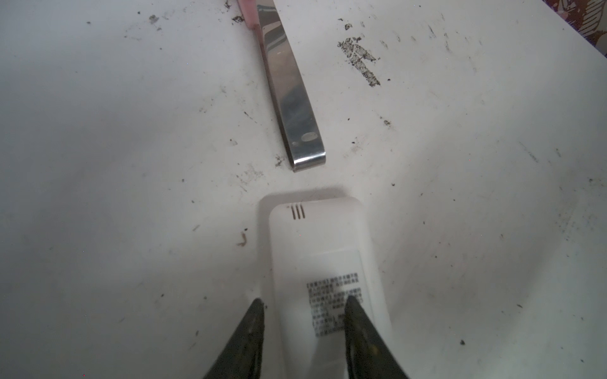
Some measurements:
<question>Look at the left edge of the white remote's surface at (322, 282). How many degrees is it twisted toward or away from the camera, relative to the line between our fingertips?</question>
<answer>Toward by 9°</answer>
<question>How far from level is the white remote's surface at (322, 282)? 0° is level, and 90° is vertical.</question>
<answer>2°</answer>
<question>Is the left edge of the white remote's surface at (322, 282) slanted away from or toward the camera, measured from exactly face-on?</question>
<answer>Toward</answer>
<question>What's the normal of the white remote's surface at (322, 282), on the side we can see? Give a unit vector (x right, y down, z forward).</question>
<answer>(0.18, -0.31, -0.93)</answer>
